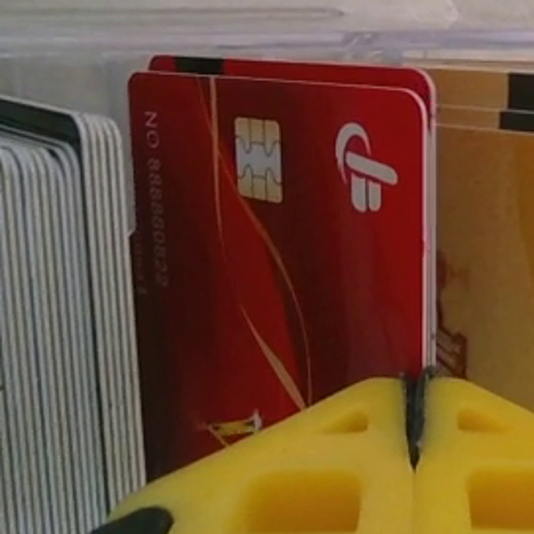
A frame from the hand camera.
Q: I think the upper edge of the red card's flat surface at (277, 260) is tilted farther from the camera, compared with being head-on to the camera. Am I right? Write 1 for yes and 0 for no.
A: 0
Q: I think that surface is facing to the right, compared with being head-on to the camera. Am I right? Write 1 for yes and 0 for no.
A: 0
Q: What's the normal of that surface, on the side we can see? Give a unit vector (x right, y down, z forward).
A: (-0.77, 0.20, -0.60)
